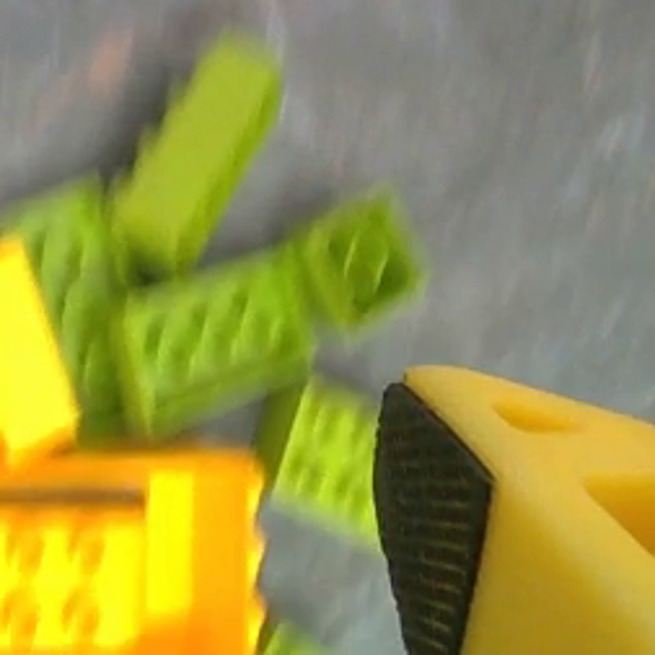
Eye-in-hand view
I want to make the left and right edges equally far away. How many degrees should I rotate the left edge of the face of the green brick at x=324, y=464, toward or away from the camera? turn it away from the camera by 33°
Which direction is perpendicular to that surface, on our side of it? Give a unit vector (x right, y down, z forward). (0.55, -0.03, -0.83)
